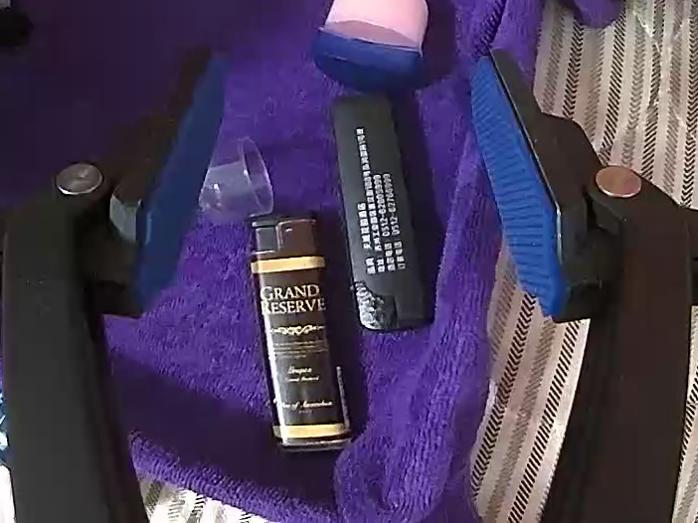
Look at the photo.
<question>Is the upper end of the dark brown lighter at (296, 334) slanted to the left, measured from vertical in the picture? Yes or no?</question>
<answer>yes</answer>
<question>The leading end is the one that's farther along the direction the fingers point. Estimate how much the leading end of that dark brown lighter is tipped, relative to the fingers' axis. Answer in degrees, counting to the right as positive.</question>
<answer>-10</answer>
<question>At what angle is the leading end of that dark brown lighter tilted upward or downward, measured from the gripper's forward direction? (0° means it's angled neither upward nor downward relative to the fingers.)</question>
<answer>up by 36°</answer>
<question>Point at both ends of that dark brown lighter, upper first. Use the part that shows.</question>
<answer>(281, 215) and (315, 450)</answer>
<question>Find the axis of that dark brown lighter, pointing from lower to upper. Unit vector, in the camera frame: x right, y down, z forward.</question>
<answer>[-0.15, -0.98, 0.09]</answer>
